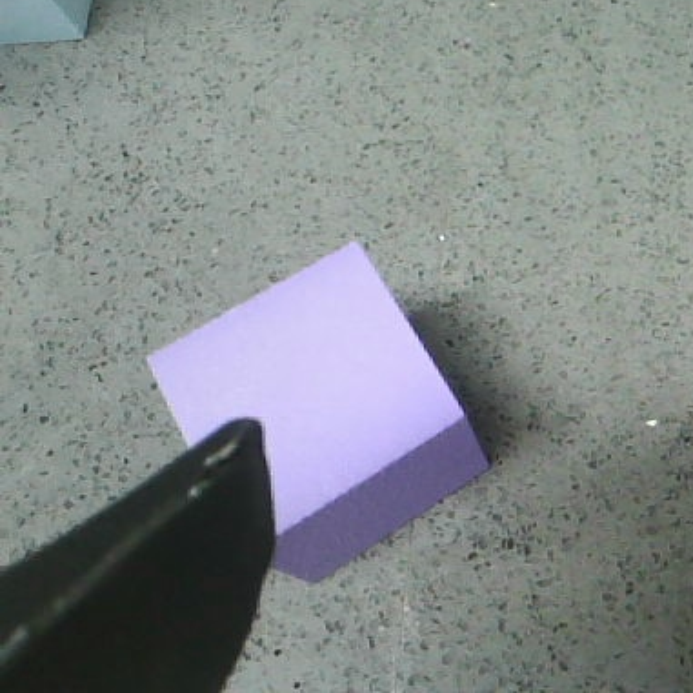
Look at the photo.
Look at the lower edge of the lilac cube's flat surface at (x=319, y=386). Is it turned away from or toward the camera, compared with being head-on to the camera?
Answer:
toward
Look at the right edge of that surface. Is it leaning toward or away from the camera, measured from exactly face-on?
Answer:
toward
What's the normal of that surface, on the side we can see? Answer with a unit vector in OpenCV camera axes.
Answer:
[-0.23, -0.33, -0.92]
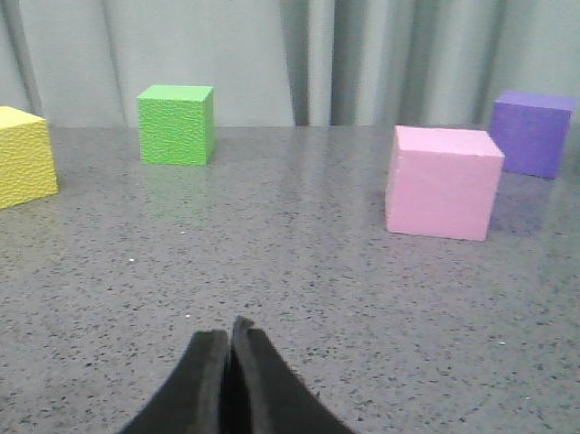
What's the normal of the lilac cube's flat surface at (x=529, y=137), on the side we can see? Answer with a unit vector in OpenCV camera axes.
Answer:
[-0.46, 0.36, -0.81]
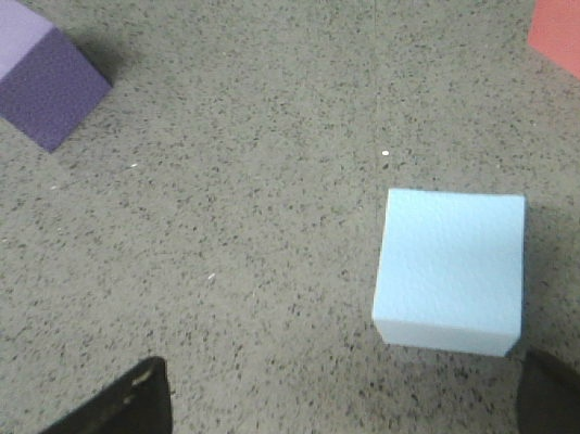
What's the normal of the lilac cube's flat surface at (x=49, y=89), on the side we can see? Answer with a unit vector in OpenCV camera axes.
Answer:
[0.75, 0.49, -0.44]
